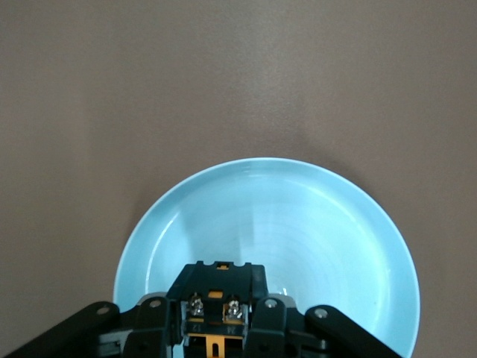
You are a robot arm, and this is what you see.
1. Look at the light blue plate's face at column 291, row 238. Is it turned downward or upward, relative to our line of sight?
Down.
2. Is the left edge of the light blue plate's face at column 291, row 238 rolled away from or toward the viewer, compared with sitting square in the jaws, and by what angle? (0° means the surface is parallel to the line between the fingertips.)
2 degrees away.
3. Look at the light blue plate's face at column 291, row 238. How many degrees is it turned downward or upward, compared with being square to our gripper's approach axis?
1 degree down.
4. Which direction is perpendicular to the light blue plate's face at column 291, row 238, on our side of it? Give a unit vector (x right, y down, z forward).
[-0.05, 0.09, -0.99]
